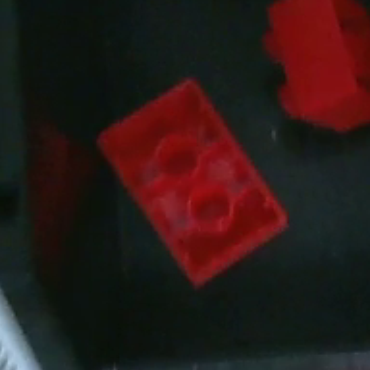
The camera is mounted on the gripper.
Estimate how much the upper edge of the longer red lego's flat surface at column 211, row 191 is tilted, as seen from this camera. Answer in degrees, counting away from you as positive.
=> 13
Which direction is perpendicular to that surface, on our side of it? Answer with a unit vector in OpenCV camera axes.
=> x=-0.07, y=-0.23, z=-0.97
